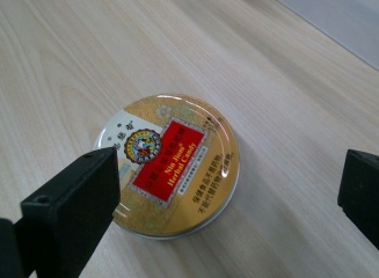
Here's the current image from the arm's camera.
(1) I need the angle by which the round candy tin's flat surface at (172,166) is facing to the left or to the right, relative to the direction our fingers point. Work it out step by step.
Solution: Normal (right, down, forward): [-0.10, -0.43, -0.90]
Fingers: [0.05, -0.31, 0.95]
Result: 4° left
